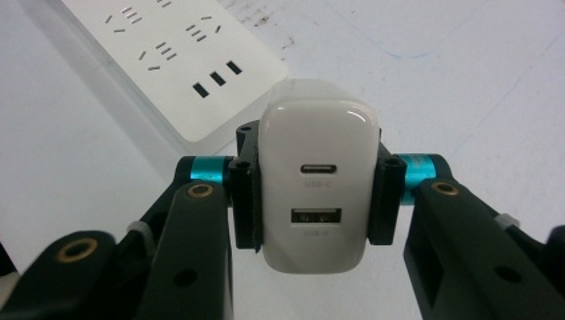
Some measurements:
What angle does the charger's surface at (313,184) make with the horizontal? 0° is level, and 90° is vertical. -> 40°
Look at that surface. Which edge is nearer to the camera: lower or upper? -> The upper edge
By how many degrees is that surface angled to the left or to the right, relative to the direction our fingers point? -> To the right by 3°
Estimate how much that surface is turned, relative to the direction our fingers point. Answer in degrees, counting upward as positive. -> -1
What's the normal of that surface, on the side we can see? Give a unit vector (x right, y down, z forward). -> [0.05, 0.32, -0.95]
